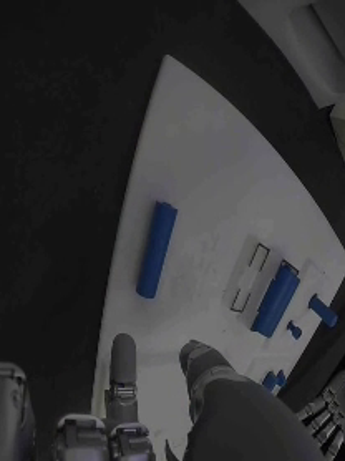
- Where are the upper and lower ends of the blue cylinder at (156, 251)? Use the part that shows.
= (168, 203) and (144, 297)
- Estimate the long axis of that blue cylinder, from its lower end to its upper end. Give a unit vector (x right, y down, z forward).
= [0.31, -0.95, -0.08]
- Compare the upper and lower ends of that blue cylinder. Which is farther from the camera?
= Lower
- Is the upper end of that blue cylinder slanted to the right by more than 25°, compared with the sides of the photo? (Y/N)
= N
